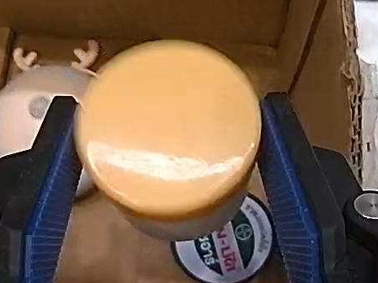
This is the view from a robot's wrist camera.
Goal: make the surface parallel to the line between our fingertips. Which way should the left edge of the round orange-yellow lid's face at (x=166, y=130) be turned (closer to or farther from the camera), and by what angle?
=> Turn it closer to the camera by 1 deg
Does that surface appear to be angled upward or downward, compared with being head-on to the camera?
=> Up
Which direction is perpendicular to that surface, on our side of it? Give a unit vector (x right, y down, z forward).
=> x=0.01, y=-0.39, z=-0.92
